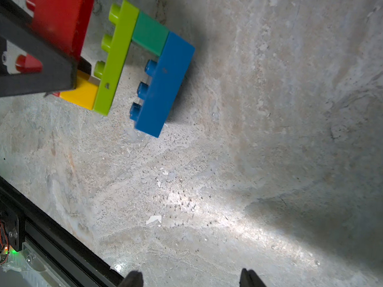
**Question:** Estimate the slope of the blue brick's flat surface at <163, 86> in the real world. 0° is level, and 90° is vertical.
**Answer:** 46 deg

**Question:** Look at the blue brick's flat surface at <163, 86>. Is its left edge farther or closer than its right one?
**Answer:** closer

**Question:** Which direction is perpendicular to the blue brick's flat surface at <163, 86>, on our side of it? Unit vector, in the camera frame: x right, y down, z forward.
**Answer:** (0.28, 0.31, -0.91)

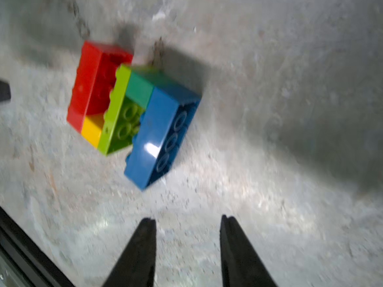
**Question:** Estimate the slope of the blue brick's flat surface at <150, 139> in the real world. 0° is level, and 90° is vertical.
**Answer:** 1 deg

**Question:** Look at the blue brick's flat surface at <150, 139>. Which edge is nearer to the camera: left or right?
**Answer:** right

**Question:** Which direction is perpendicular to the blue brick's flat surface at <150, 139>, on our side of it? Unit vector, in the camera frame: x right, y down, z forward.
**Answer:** (-0.41, 0.28, -0.87)

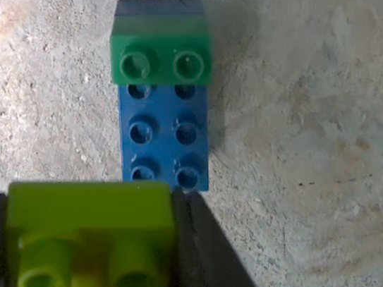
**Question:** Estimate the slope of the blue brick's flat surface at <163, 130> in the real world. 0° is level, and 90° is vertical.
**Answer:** 3 deg

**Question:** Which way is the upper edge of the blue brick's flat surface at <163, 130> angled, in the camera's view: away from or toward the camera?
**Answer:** toward

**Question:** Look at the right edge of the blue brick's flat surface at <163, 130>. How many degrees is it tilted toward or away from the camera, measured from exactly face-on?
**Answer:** 1 deg away

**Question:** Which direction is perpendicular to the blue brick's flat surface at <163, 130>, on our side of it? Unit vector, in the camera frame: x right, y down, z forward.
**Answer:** (0.06, 0.58, -0.81)

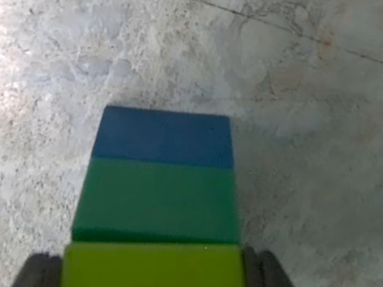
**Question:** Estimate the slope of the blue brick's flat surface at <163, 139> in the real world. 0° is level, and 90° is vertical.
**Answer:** 89 deg

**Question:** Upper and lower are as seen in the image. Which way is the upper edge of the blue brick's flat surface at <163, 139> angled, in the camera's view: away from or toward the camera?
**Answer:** away

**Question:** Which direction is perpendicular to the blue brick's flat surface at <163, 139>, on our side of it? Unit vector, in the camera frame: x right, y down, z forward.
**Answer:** (0.09, -0.79, -0.60)

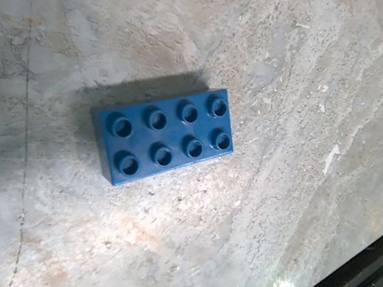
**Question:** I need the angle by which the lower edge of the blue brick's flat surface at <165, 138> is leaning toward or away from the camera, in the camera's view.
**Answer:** 9 deg away

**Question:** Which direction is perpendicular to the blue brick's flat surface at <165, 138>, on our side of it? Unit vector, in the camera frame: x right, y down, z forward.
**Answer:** (0.42, 0.16, -0.89)

